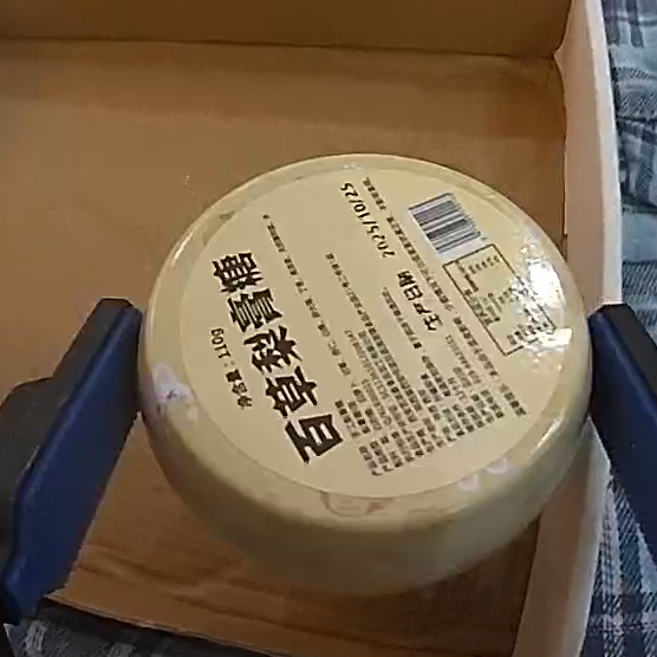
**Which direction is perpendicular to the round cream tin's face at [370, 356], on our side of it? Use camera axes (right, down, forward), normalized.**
(-0.01, -0.46, -0.89)

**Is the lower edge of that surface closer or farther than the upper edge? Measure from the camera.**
Closer

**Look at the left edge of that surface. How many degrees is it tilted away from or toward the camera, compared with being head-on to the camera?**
Toward by 3°

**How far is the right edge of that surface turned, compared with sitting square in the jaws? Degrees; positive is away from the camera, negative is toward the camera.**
1

